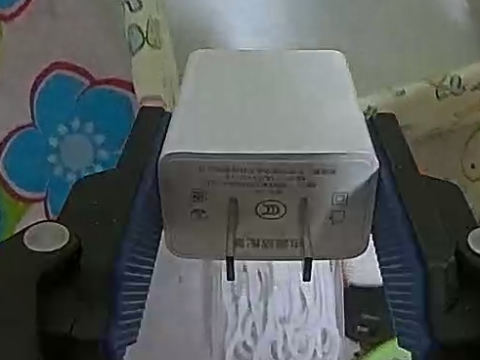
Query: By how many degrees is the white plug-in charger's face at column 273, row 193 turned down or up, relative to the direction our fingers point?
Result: Down by 1 degree.
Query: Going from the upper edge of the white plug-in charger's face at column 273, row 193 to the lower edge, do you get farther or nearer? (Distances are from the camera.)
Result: Farther.
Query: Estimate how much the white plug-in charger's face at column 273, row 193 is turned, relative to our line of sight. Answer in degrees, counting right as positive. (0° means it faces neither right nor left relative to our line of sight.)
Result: -1
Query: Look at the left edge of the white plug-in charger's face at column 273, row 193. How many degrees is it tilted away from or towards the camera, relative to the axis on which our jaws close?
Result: Away from the camera by 2 degrees.
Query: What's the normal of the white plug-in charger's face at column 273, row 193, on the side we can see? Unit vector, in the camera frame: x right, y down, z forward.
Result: [-0.06, 0.59, -0.80]
